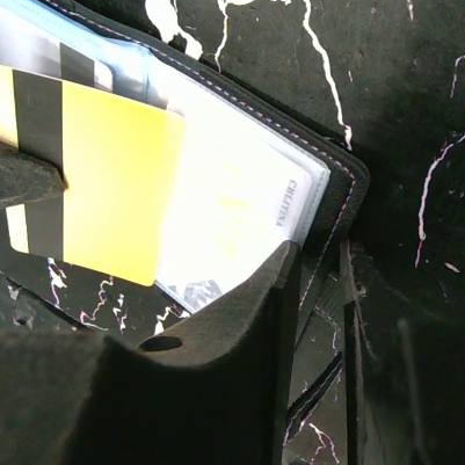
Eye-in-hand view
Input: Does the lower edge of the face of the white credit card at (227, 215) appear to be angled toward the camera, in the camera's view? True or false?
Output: False.
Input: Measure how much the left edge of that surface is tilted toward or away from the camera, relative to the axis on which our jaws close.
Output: 26 degrees away from the camera.
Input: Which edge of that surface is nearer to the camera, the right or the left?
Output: The right edge.
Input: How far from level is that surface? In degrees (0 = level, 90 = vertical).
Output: 3 degrees.
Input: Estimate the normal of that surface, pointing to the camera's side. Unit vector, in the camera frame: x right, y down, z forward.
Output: (-0.59, 0.48, -0.65)
